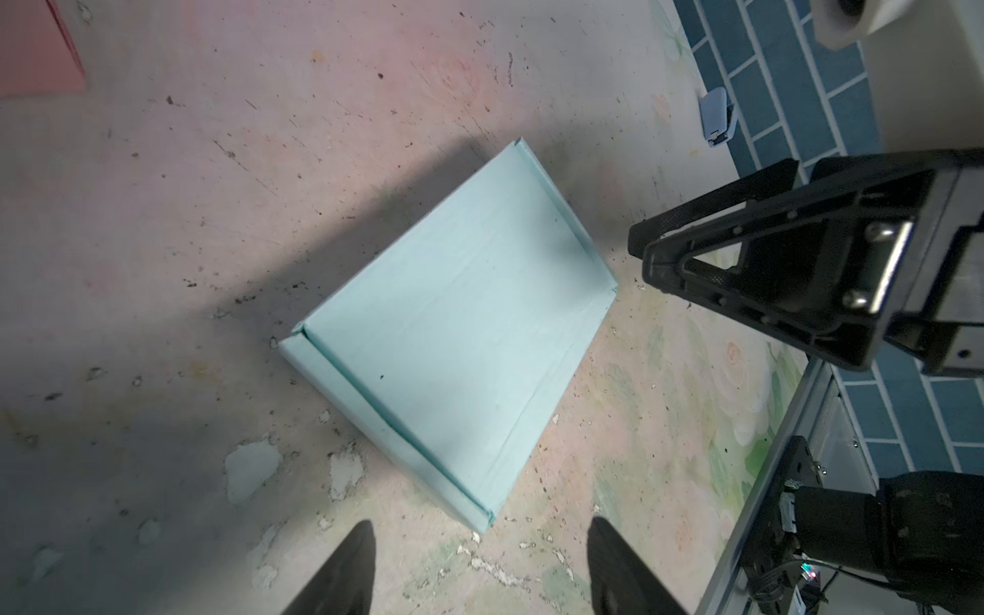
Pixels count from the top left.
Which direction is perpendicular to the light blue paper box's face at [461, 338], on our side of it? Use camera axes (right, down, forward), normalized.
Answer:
(0.56, -0.25, -0.79)
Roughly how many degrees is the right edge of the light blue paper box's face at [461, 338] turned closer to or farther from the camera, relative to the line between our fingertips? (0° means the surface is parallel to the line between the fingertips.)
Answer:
farther by 32 degrees
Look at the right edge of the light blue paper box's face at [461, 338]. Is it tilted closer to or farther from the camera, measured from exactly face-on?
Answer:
farther
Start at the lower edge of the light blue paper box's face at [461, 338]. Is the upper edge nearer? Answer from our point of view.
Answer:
no
